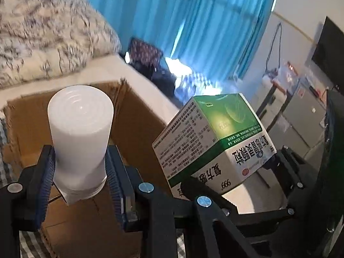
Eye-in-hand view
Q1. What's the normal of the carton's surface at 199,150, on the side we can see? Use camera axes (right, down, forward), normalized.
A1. x=-0.69, y=0.09, z=-0.72

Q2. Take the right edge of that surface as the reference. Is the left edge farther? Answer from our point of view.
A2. yes

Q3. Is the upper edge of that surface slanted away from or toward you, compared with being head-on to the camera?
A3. toward

